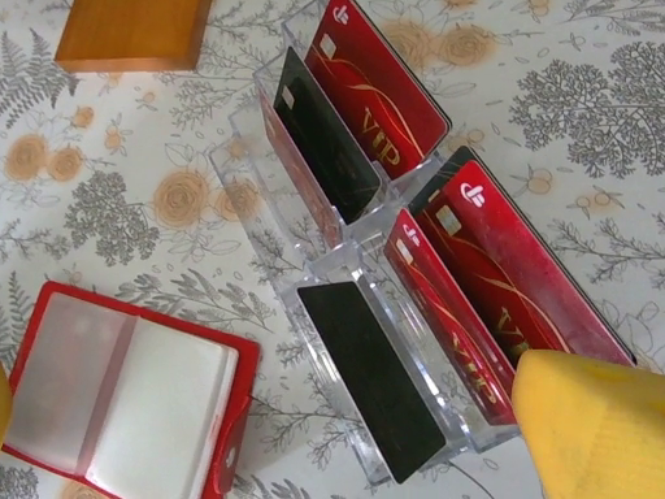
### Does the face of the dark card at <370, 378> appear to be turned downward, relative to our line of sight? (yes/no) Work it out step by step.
Normal (right, down, forward): x=0.72, y=-0.54, z=-0.44
Result: No

